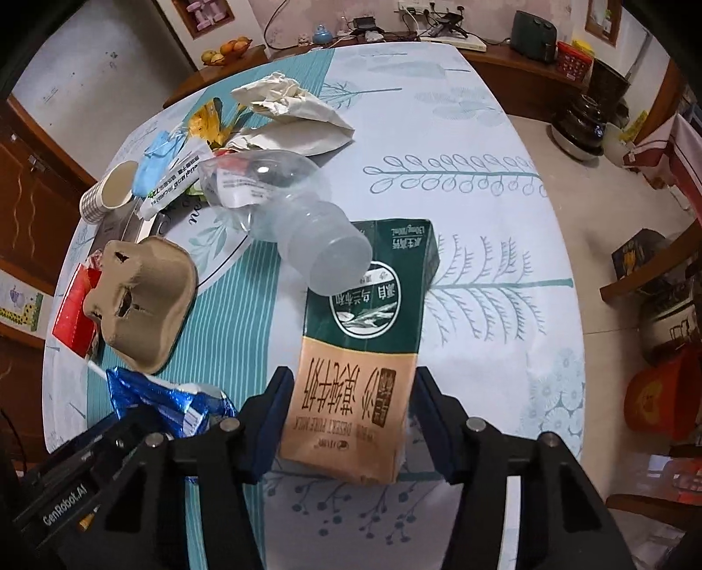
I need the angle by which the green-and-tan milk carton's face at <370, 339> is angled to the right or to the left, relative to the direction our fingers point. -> left by 18 deg
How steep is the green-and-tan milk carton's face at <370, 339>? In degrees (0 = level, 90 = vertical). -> 9 deg
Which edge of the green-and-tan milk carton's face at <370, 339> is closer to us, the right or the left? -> right
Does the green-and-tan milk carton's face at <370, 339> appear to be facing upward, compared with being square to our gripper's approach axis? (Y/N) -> Y
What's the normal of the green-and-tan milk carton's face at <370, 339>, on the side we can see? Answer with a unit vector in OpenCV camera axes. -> [-0.28, -0.24, -0.93]
